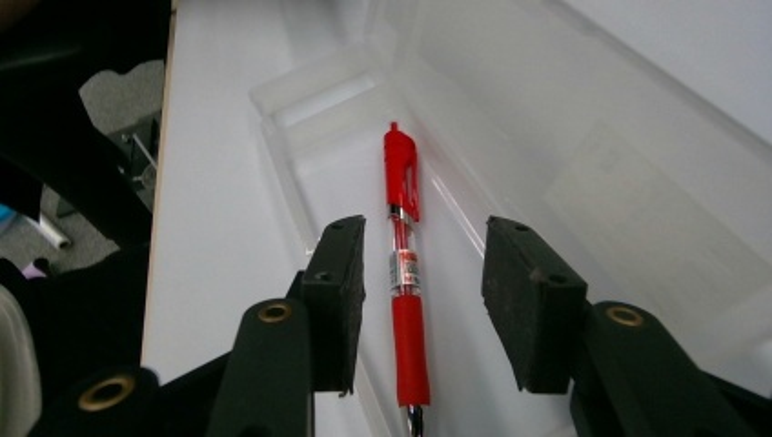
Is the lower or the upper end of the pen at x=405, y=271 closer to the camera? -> Lower.
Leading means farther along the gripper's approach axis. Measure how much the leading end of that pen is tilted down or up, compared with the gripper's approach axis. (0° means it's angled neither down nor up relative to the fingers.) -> Up by 40°.
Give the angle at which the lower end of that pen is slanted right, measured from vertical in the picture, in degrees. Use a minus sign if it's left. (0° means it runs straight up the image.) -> 3
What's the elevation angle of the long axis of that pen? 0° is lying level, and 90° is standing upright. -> 1°.
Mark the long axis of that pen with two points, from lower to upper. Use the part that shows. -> x=414, y=436 and x=397, y=122
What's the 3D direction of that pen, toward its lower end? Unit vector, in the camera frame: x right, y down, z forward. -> x=0.02, y=0.85, z=-0.53
